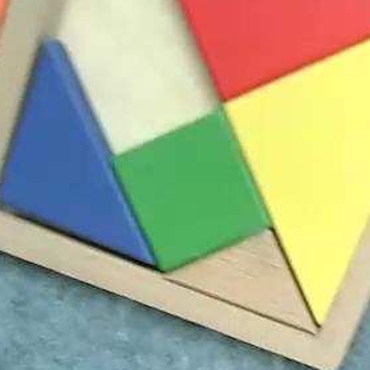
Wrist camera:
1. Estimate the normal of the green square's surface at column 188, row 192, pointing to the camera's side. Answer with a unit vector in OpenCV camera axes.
(-0.30, 0.06, -0.95)
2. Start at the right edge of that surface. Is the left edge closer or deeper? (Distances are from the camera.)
Deeper.
